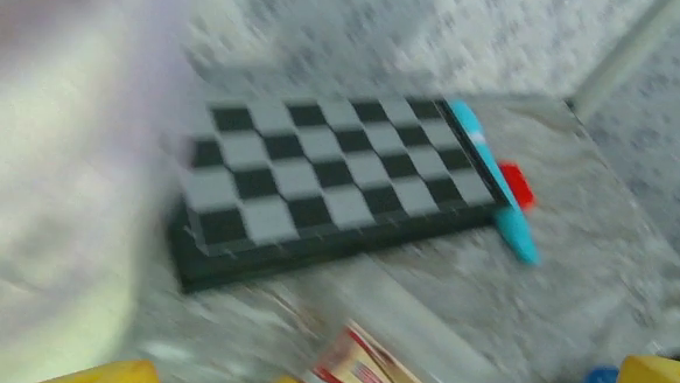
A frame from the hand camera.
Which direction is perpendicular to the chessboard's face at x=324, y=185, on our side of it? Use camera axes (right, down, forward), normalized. [0.29, -0.58, -0.76]
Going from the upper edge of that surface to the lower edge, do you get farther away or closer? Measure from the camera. closer
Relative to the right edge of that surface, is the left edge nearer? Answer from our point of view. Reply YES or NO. YES
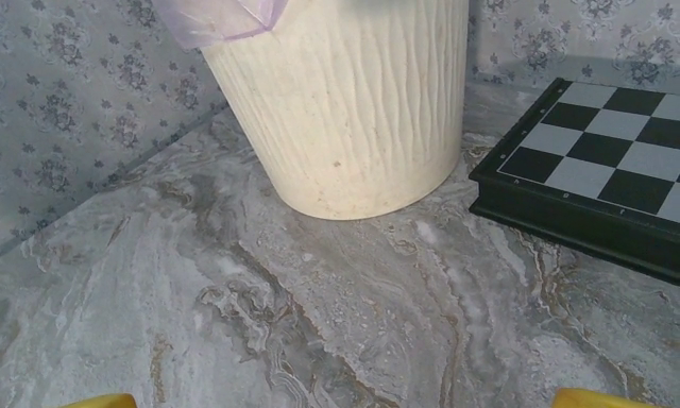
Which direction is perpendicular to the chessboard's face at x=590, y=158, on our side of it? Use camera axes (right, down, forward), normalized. [-0.23, -0.74, -0.63]
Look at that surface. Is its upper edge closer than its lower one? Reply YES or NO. NO
